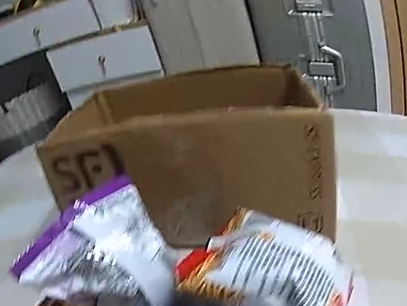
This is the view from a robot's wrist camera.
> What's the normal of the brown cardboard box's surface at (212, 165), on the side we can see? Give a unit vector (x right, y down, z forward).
x=-0.11, y=0.37, z=-0.92
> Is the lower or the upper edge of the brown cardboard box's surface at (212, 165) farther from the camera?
the lower edge
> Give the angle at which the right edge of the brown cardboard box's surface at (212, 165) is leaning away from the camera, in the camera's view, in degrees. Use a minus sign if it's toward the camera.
-6
